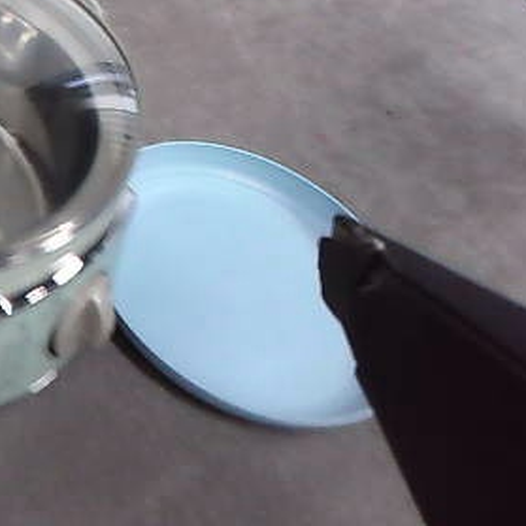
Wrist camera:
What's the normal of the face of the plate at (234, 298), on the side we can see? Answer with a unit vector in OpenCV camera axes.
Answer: x=0.39, y=-0.62, z=-0.68
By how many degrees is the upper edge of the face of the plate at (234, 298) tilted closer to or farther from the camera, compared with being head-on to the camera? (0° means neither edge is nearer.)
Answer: farther by 40°
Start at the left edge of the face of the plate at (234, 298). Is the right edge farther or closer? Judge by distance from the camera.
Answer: farther
